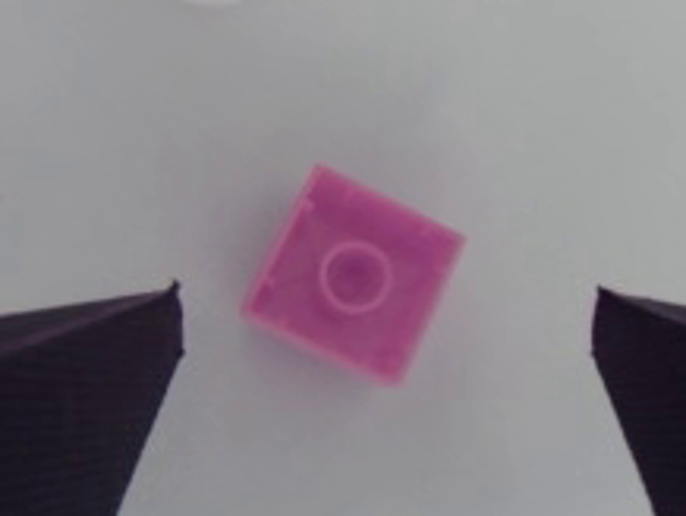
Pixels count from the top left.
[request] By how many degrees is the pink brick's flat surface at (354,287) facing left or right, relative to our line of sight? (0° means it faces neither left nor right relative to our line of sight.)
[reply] 0 degrees
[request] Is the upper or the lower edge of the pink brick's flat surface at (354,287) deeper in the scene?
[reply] upper
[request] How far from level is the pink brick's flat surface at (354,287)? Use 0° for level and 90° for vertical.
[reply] 7 degrees
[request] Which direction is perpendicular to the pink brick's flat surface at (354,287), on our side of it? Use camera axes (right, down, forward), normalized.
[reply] (-0.01, -0.22, -0.98)
